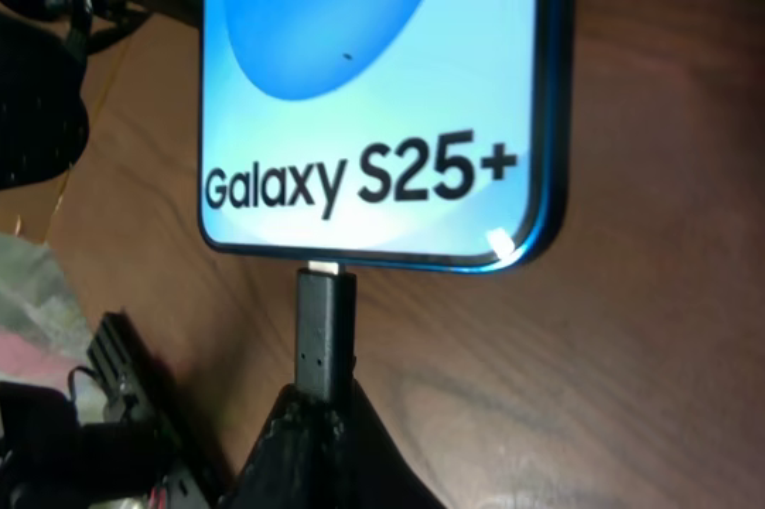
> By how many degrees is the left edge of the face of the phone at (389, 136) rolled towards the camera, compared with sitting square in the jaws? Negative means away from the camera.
-38
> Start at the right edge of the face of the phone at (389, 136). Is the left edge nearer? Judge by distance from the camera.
nope
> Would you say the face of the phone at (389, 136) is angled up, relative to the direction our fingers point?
yep
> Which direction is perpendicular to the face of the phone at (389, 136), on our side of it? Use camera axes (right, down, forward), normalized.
(-0.48, 0.02, -0.88)
